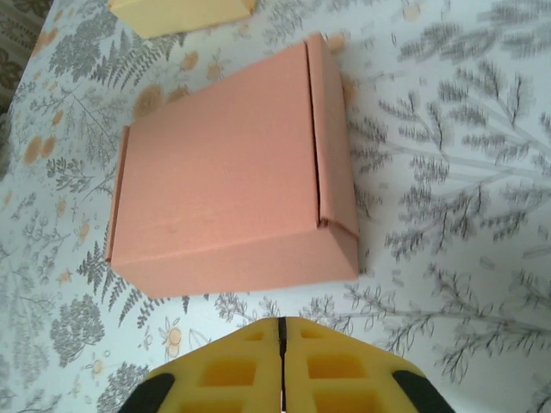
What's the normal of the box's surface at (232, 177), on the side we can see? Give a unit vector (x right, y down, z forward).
x=-0.51, y=-0.27, z=-0.81
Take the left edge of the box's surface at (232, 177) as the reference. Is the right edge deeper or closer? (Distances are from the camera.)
Closer.
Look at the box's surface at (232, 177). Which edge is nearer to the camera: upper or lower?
Lower.
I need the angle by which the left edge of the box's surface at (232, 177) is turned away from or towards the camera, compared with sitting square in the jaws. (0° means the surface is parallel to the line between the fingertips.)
Away by 30°.
